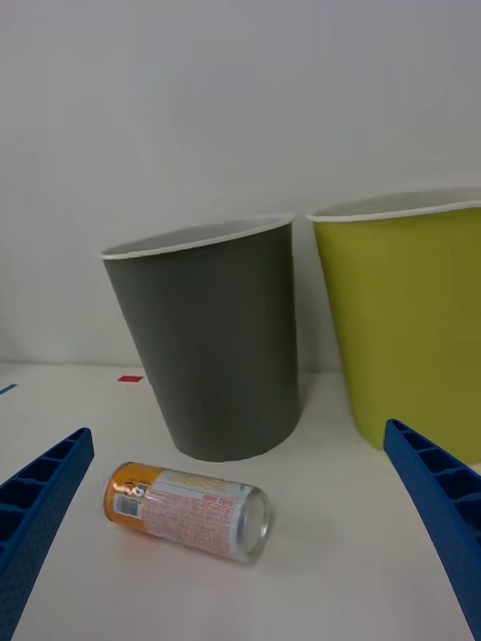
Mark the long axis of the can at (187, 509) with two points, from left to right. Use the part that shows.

(106, 486) and (268, 532)

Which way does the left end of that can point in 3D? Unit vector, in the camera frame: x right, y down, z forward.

x=-0.89, y=-0.01, z=0.46

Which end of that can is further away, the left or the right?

left

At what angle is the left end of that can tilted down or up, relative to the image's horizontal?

up by 16°

